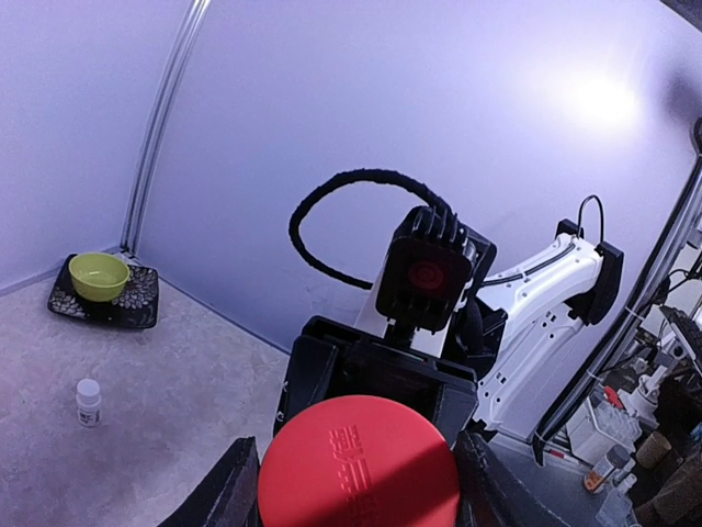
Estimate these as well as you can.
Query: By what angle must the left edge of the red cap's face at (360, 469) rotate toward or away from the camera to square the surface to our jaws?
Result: turn it away from the camera by 1 deg
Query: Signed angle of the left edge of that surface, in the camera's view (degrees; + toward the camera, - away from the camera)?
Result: 1
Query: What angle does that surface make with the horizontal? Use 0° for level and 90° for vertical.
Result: 42 deg
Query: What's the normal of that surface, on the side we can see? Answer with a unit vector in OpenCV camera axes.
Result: (0.00, -0.53, -0.85)
